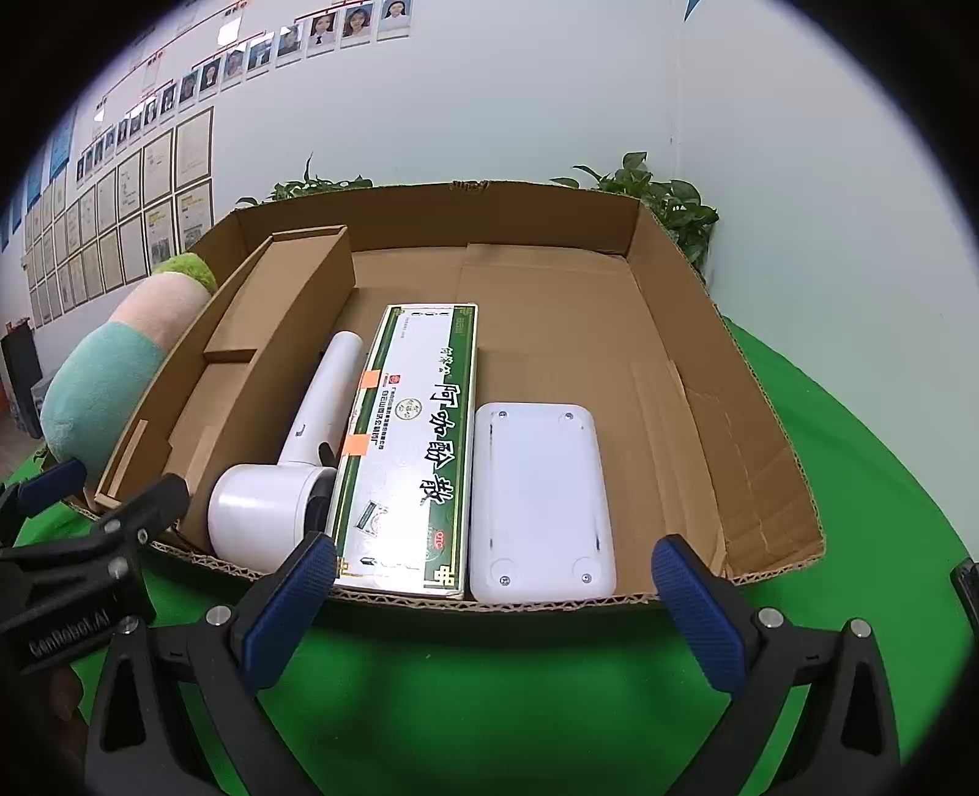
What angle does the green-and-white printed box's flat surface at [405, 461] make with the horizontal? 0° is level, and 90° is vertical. 22 degrees
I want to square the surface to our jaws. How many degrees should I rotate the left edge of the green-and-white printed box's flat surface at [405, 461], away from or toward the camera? turn it 1 degree away from the camera
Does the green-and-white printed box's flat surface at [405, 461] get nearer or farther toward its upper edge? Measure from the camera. farther
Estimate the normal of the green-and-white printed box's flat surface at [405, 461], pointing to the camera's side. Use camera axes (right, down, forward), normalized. (0.02, -0.64, -0.77)
